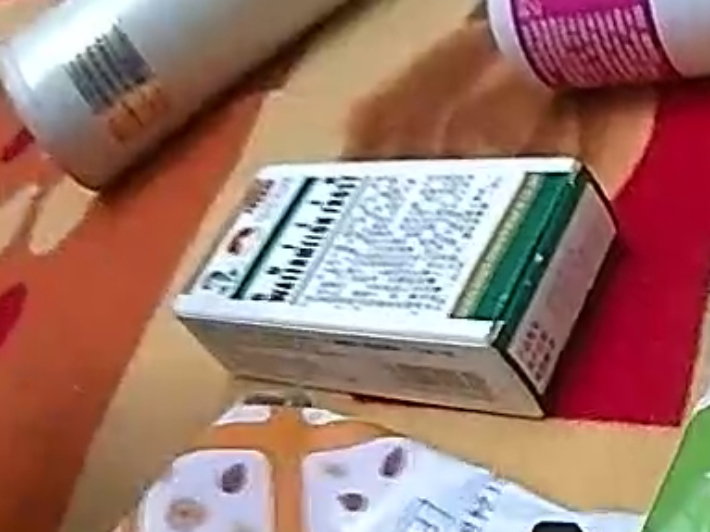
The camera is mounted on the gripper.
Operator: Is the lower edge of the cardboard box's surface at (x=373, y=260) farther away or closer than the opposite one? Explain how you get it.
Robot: Normal (right, down, forward): [-0.52, -0.62, -0.58]
Result: closer
